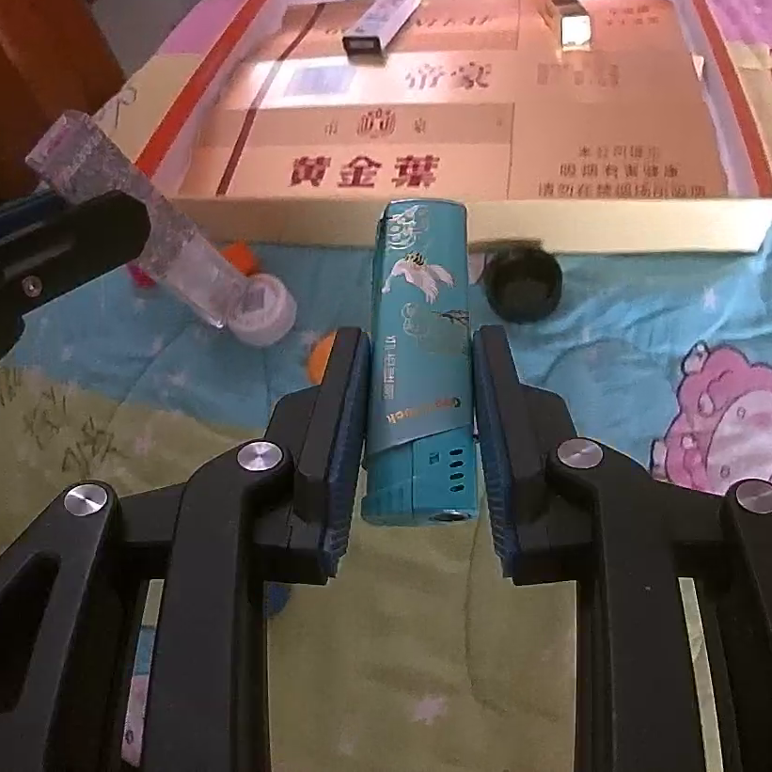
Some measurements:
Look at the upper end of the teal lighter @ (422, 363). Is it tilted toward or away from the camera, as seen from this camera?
Away.
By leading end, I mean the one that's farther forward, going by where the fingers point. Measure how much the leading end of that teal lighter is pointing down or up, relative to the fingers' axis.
35° up.
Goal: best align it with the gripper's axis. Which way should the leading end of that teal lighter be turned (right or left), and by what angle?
Turn it 1° left.
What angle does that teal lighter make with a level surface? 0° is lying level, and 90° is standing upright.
3°.
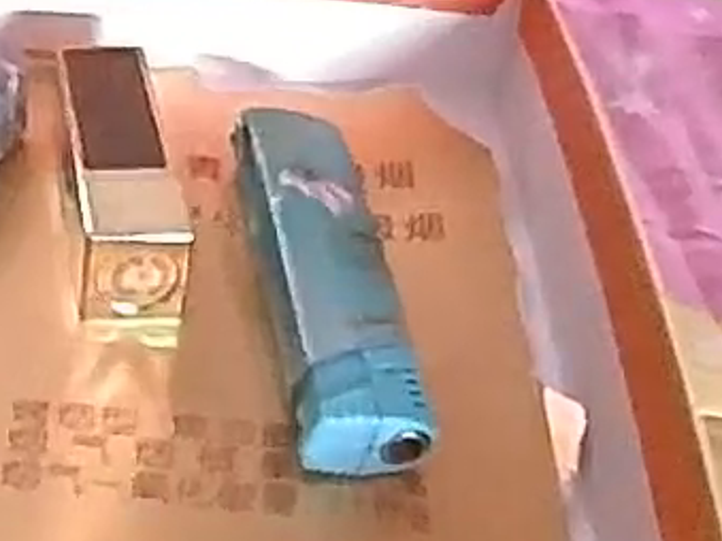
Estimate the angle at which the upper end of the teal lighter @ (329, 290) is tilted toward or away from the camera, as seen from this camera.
47° away.
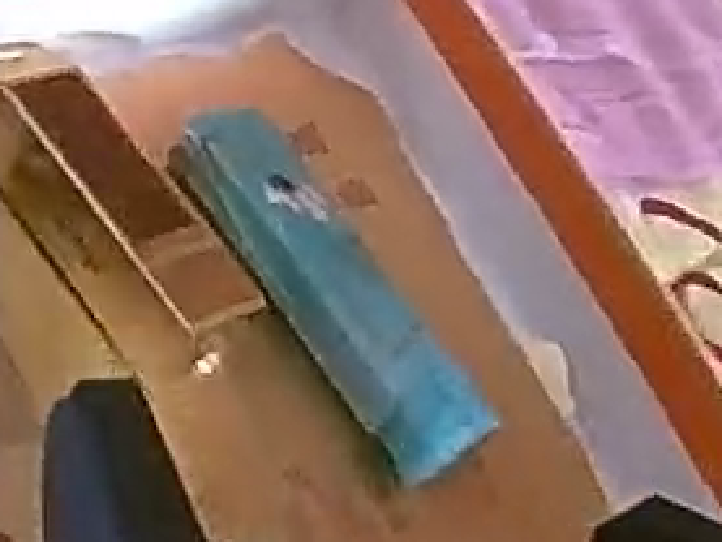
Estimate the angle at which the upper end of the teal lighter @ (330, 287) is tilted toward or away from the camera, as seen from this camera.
20° away.
